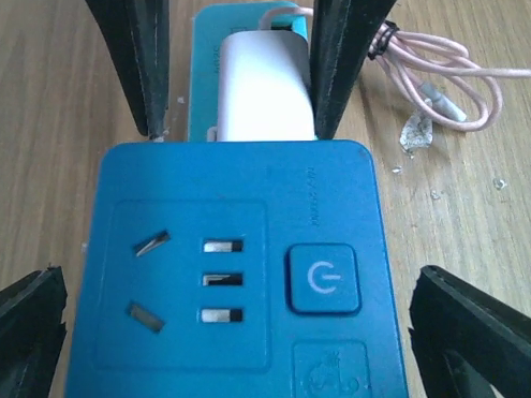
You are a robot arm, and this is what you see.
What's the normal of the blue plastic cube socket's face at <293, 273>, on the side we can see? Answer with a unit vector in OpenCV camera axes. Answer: [0.04, -0.34, -0.94]
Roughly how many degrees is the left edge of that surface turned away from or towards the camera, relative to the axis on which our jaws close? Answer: 1° away.
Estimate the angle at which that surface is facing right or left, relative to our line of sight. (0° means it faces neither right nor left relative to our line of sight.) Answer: 6° right.
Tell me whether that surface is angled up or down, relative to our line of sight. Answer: Up.
